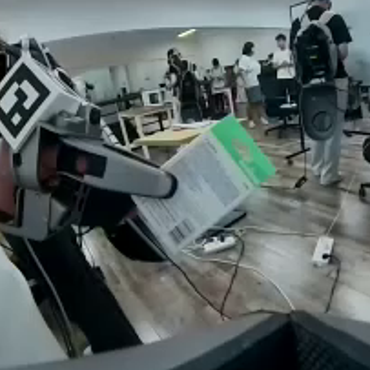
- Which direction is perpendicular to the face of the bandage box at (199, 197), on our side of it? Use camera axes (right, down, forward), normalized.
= (-0.38, 0.08, -0.92)
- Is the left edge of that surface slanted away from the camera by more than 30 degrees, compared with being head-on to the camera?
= no
